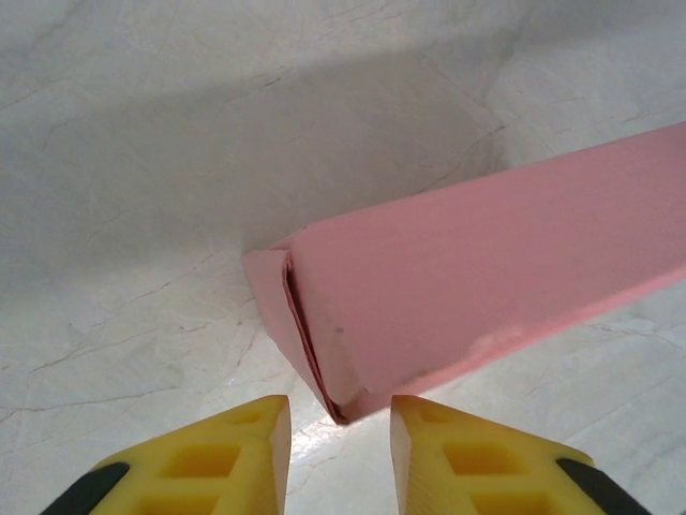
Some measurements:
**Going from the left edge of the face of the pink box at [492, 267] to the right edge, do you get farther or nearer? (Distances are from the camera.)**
farther

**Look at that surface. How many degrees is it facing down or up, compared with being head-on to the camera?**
37° up

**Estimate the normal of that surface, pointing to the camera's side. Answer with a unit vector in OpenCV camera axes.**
(0.14, -0.56, -0.81)

